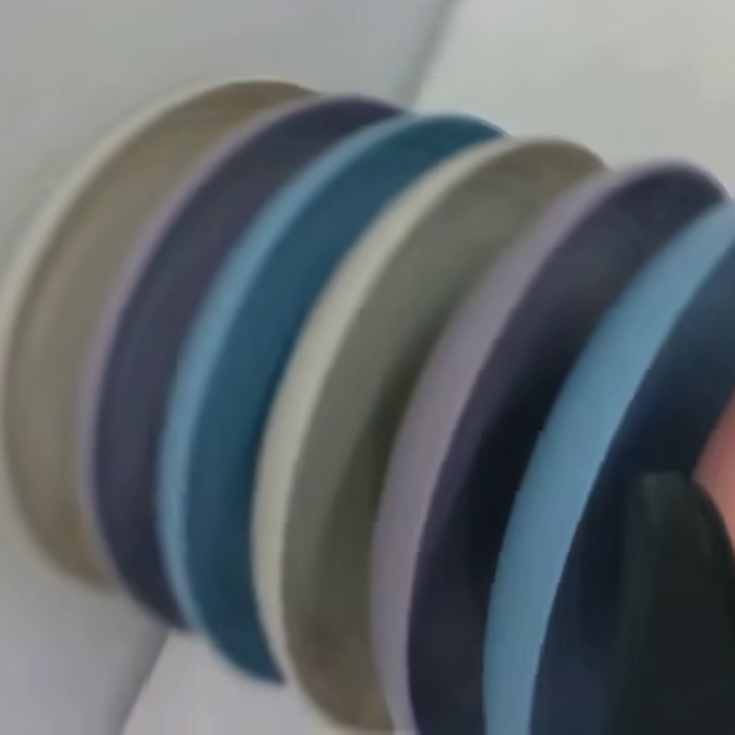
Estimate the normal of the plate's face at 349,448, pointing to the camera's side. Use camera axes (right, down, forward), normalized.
(0.77, 0.22, -0.60)
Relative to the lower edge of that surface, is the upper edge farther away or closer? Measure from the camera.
Closer
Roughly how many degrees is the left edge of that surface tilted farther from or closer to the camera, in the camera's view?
Closer by 52°
